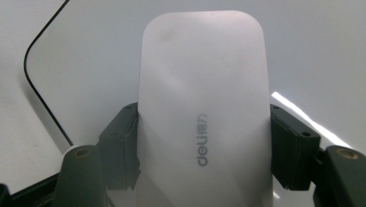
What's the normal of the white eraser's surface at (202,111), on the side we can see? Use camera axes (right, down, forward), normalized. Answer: x=-0.07, y=-0.18, z=-0.98
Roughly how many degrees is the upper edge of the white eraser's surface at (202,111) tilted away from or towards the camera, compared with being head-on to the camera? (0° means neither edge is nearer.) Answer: 8 degrees away.
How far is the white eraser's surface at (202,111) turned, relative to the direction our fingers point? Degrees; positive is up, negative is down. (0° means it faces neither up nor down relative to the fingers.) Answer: 28
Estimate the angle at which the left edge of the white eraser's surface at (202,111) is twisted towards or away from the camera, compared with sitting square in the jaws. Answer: 4 degrees away.
